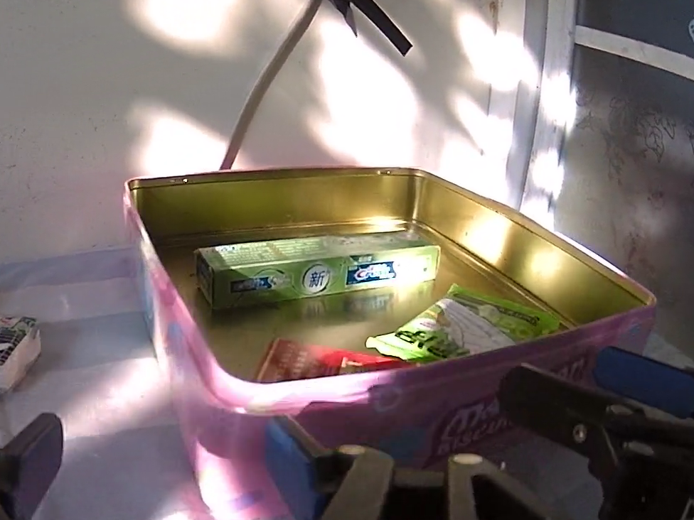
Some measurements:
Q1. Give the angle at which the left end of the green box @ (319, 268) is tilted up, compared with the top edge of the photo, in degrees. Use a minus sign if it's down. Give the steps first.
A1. Ends: left (197, 277); right (440, 259)
Result: -4

